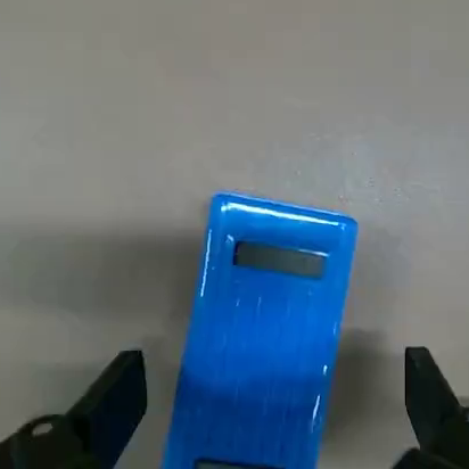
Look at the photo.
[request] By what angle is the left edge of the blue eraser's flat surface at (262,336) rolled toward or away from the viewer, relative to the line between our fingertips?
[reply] Toward by 4°
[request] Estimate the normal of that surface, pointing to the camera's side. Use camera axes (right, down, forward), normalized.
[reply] (-0.09, 0.05, -0.99)
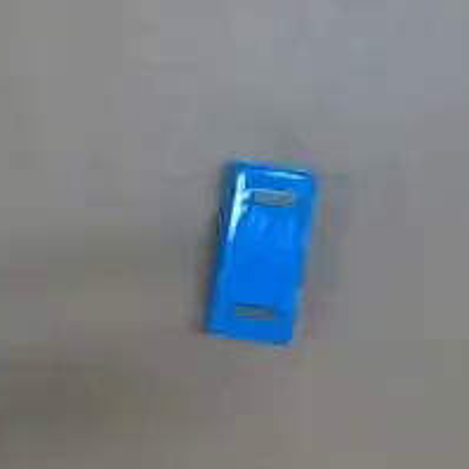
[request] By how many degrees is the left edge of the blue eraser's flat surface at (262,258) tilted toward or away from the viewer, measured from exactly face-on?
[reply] Toward by 2°
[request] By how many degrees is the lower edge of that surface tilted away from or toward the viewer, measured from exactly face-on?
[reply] Away by 10°
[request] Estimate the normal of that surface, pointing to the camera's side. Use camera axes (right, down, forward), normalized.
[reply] (0.01, 0.15, -0.99)
